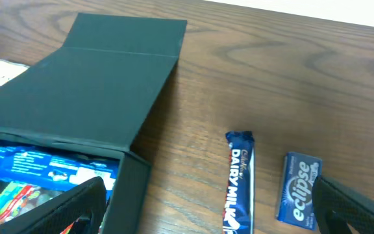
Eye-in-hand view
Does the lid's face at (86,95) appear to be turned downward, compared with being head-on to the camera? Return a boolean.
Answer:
False
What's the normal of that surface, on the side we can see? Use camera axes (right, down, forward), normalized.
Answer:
x=-0.05, y=-0.74, z=-0.67
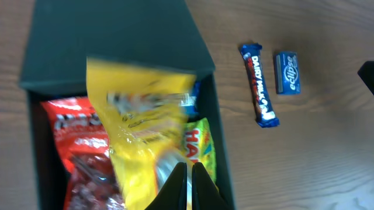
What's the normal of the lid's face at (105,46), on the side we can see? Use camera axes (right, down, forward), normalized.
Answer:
x=0.17, y=-0.54, z=-0.82
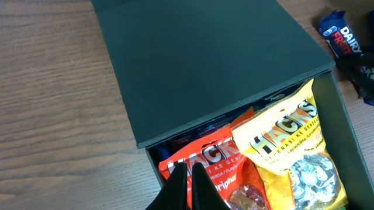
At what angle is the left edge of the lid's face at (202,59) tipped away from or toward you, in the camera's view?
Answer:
0°.
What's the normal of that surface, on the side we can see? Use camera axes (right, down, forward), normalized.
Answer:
x=-0.07, y=-0.41, z=-0.91
